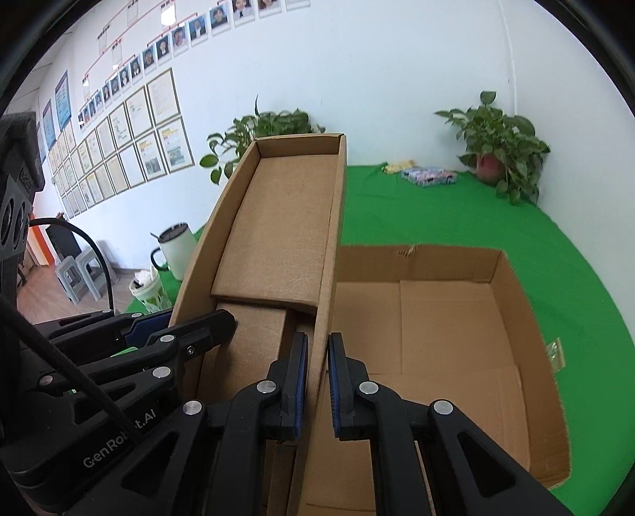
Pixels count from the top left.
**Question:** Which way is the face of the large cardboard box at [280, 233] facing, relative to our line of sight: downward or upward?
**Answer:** Upward.

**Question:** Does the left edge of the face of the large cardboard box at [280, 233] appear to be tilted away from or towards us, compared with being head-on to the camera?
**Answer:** Away from us.

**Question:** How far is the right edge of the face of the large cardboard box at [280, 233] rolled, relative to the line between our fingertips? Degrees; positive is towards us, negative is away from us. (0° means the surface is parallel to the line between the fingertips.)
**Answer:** 7

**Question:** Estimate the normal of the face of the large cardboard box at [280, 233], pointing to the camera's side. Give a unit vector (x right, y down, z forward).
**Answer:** [-0.12, -0.52, -0.84]

